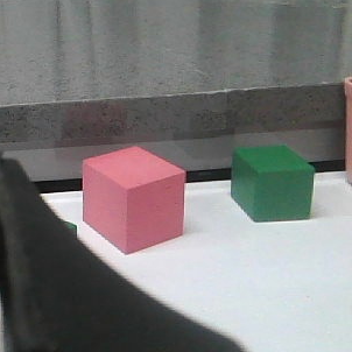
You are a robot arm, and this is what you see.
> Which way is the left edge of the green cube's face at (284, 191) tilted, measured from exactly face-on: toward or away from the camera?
Toward the camera.
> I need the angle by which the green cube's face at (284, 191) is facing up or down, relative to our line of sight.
30° down.
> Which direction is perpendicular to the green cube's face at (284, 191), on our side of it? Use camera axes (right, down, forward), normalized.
[0.31, 0.44, -0.85]
